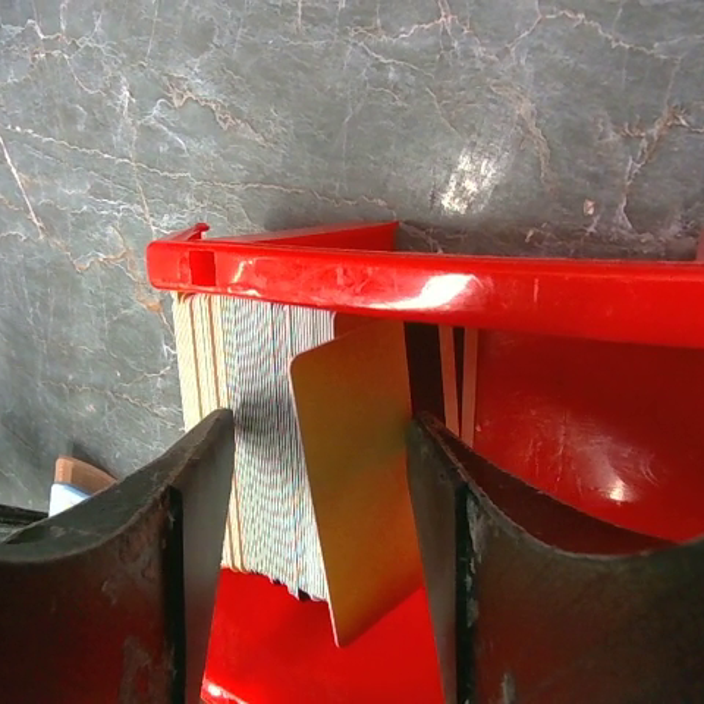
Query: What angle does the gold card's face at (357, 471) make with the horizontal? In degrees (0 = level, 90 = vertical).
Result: 64°
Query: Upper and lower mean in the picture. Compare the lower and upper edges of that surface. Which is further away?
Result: The lower edge
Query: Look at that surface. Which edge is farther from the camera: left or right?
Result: The right edge
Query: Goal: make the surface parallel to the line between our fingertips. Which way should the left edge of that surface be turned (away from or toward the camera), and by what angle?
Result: Turn it away from the camera by 30°
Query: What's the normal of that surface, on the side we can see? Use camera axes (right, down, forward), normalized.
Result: (0.55, 0.20, -0.81)
